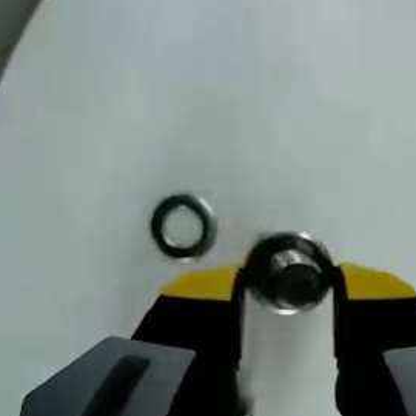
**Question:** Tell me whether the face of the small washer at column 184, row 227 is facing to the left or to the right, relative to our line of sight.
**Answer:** left

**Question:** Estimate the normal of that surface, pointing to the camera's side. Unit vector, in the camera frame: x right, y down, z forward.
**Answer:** (-0.11, -0.01, -0.99)

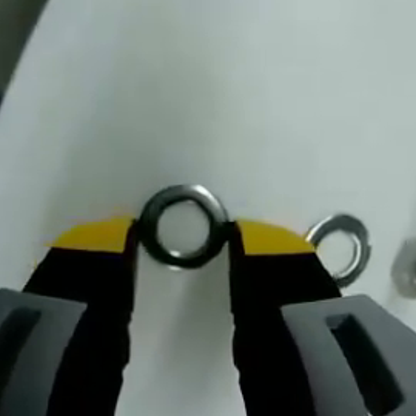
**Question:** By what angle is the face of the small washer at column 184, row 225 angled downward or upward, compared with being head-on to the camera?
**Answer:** 7° down

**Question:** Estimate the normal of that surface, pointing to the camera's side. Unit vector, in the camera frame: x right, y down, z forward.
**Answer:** (0.09, 0.07, -0.99)

